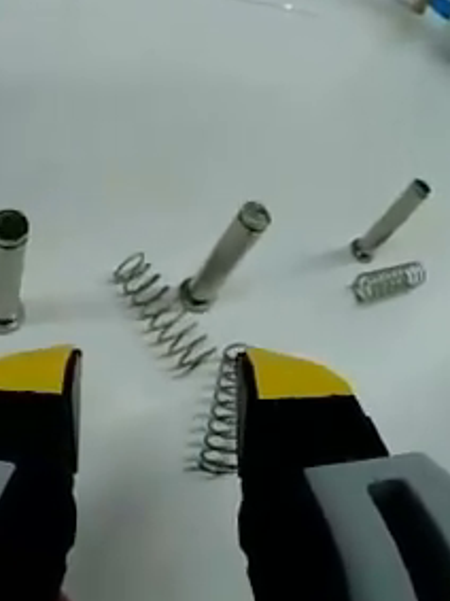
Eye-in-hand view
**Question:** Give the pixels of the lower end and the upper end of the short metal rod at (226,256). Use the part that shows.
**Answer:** (188,307) and (262,205)

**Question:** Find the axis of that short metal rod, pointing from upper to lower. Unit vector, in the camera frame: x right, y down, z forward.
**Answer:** (-0.40, 0.48, 0.78)

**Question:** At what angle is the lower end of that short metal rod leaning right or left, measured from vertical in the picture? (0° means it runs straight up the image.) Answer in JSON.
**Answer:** {"direction": "left", "degrees": 36}

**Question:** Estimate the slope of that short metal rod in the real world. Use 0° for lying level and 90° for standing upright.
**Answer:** 89°

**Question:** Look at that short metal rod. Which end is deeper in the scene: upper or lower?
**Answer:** lower

